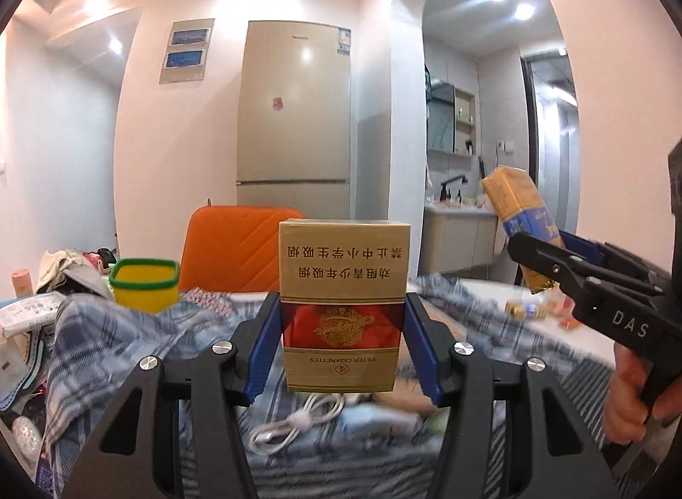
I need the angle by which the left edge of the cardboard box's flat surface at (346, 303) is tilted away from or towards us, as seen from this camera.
2 deg towards
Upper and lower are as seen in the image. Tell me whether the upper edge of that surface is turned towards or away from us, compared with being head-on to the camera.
towards
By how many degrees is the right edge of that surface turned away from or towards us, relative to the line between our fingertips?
1 deg towards
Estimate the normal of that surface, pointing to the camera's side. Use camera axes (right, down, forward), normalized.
(0.00, 0.14, -0.99)
